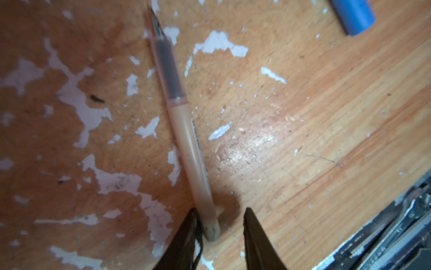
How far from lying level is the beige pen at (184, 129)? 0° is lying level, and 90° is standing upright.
2 degrees.

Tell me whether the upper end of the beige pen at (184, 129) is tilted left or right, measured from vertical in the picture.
Left.

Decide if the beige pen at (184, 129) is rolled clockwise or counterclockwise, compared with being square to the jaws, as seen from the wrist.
Counterclockwise.

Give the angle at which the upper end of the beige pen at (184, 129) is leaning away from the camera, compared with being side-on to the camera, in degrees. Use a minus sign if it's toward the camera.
-10

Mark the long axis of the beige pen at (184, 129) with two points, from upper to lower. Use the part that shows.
(150, 8) and (215, 240)

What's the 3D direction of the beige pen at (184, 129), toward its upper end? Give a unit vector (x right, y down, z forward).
x=-0.25, y=-0.95, z=-0.19

